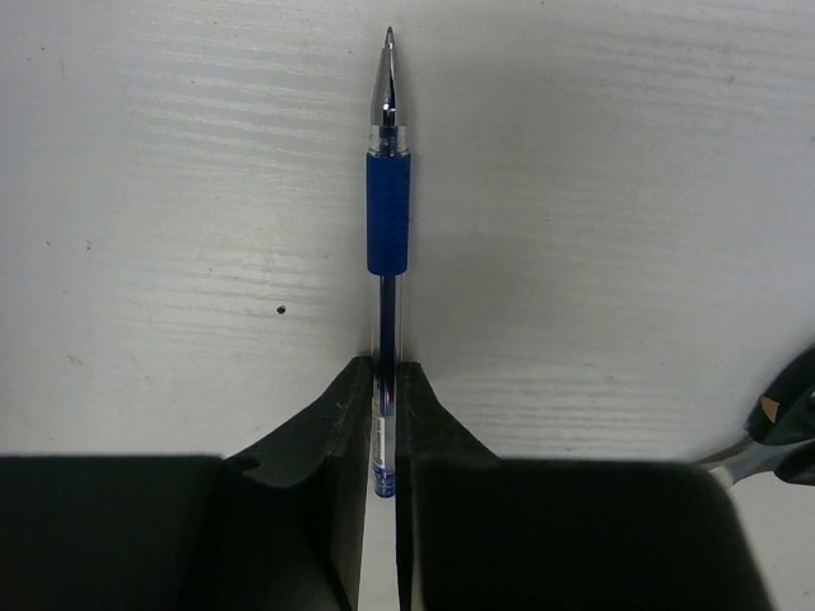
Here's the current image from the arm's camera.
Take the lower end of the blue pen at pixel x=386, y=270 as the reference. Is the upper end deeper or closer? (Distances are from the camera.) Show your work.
Ends: upper x=390, y=28; lower x=383, y=497
Axis, lower to upper (right, down, forward): (0.03, -0.88, -0.48)
Result: Closer
